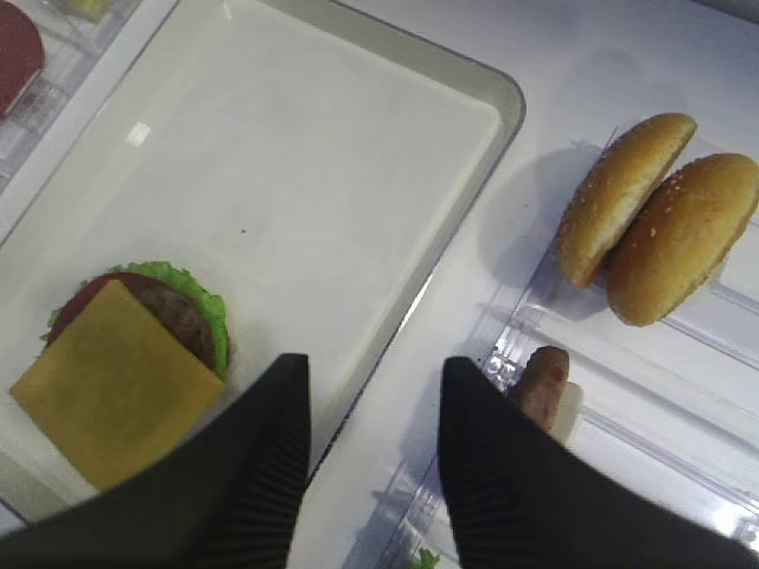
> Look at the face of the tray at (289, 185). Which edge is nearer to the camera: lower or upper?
Lower
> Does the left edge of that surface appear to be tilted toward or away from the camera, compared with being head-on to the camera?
Away
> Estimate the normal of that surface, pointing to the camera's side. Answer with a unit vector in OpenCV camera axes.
x=-0.15, y=-0.24, z=-0.96
